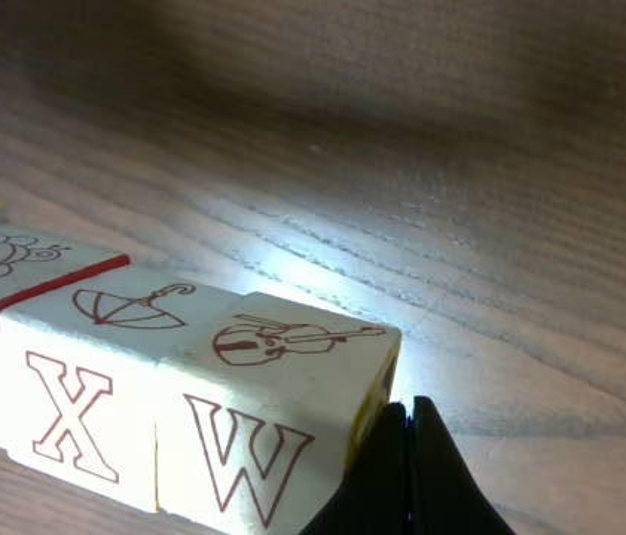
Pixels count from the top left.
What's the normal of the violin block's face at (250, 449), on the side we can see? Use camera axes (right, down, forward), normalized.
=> (-0.37, 0.26, -0.89)
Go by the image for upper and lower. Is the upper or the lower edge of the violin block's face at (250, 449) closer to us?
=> upper
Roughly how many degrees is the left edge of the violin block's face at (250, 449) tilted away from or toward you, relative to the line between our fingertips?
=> away by 12 deg
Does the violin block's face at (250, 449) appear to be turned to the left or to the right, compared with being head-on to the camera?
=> left
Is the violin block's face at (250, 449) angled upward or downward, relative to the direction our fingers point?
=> up
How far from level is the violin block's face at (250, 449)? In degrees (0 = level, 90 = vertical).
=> 6 deg
